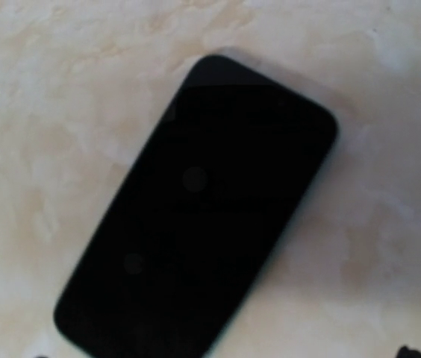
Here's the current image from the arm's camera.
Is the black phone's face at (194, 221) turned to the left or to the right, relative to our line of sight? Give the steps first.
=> Normal (right, down, forward): (-0.18, -0.13, -0.98)
Result: left
